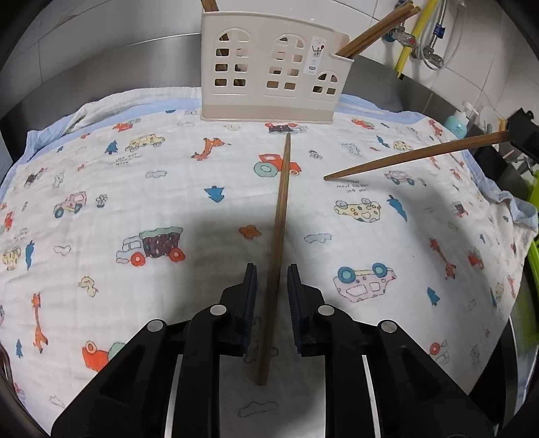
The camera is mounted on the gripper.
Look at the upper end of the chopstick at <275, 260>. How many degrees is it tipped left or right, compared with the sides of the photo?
6 degrees right.
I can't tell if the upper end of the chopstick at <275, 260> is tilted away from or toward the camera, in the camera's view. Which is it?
Away.
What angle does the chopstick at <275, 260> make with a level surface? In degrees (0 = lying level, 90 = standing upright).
0 degrees.
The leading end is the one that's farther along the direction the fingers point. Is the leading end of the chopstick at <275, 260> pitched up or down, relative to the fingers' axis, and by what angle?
37 degrees up.
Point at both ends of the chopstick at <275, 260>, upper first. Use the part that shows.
<289, 132> and <260, 385>
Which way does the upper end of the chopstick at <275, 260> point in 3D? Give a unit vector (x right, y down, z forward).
x=0.12, y=-0.79, z=0.60
